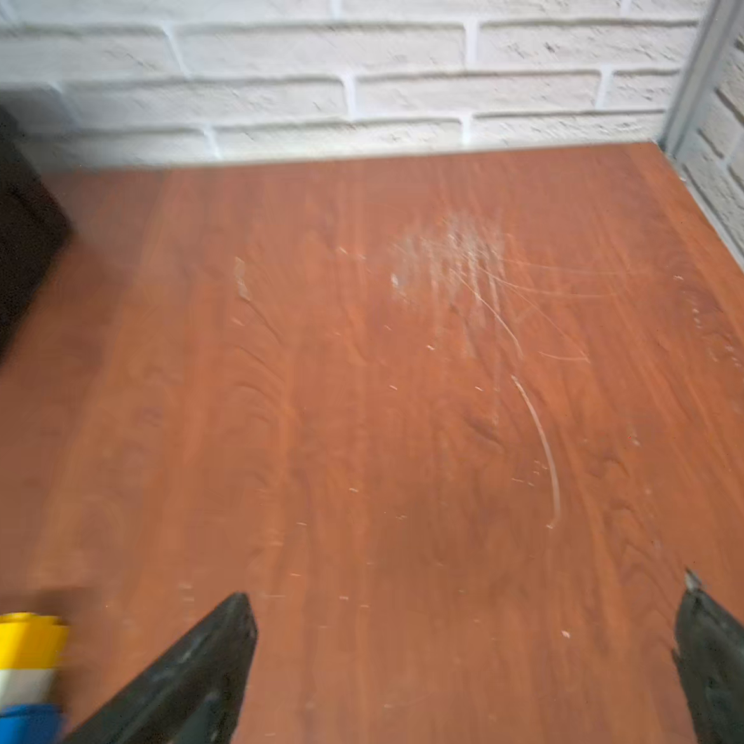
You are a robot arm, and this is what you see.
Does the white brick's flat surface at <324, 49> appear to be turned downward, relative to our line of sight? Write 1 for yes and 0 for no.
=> 1
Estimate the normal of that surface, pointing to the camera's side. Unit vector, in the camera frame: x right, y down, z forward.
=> (0.01, 0.75, -0.66)
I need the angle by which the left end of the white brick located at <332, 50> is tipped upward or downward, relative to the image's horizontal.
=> Downward by 2 deg
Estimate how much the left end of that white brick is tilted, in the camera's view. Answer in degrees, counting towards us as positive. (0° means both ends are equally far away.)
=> -7
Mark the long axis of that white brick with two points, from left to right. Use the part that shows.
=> <181, 55> and <465, 46>
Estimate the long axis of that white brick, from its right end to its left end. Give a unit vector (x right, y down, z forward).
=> (-0.99, 0.11, 0.12)
